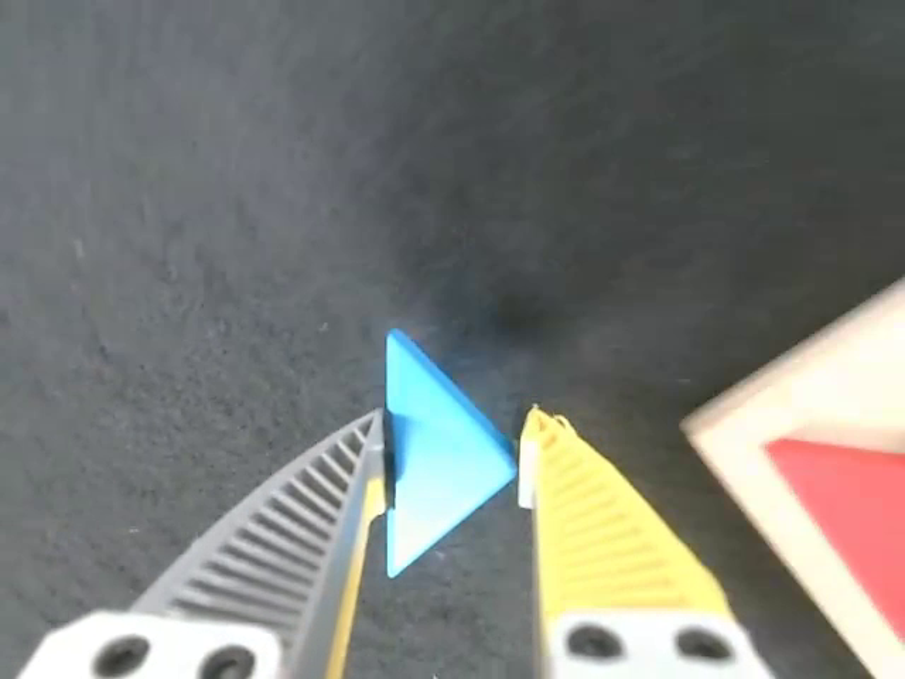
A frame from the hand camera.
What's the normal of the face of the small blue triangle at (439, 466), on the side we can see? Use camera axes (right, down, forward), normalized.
x=-0.21, y=0.16, z=-0.97
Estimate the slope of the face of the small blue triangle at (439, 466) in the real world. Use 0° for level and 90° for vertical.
10°
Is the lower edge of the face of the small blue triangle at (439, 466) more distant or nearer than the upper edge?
more distant
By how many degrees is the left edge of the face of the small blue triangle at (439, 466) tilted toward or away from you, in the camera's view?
away from me by 14°
